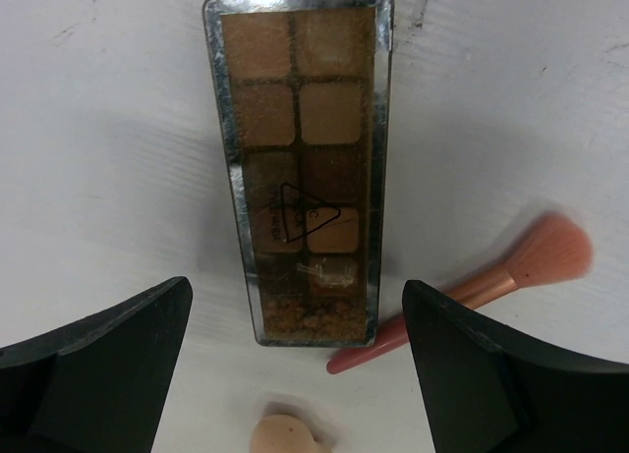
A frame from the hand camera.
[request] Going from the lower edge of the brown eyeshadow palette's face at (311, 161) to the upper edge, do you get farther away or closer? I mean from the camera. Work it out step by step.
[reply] Normal (right, down, forward): [-0.05, 0.47, -0.88]
Result: Closer.
